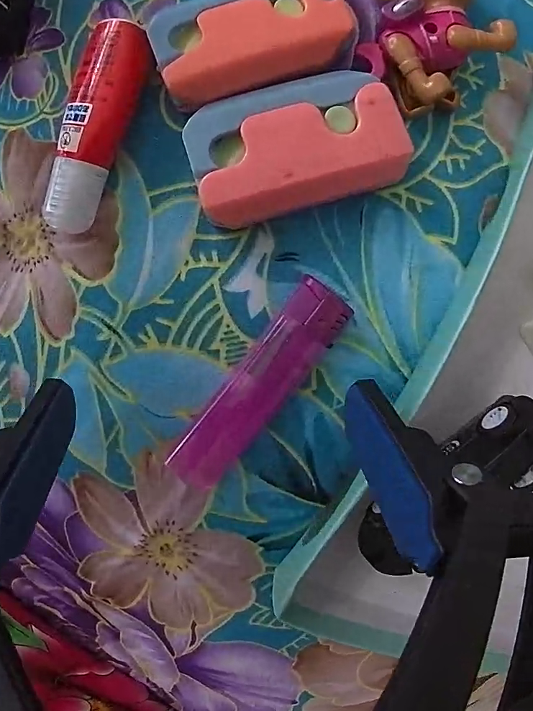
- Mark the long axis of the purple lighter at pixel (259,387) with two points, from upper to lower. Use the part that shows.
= (332,290) and (181,480)
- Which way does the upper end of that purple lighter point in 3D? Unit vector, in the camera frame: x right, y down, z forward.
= [0.60, -0.78, -0.17]
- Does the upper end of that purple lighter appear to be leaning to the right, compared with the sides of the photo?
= yes
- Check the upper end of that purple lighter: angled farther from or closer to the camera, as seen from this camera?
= closer
